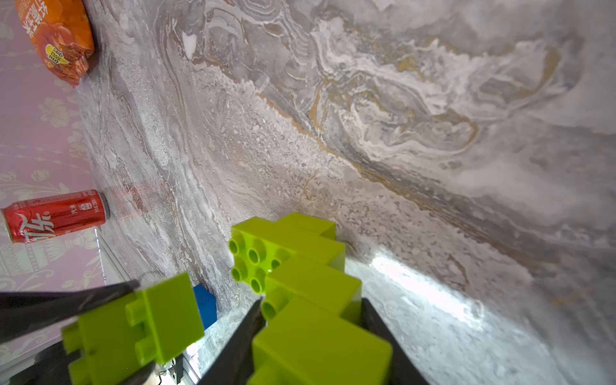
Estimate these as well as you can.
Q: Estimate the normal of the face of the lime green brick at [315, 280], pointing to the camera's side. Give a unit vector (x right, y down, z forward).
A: (0.00, -0.94, -0.33)
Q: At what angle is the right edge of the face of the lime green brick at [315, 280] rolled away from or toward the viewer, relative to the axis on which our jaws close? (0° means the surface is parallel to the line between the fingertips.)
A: 0°.
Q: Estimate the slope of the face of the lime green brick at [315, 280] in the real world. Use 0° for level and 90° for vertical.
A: 87°.
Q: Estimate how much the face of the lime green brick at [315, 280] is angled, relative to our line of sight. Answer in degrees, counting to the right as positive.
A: 1
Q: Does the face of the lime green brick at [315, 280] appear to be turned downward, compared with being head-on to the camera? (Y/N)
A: N
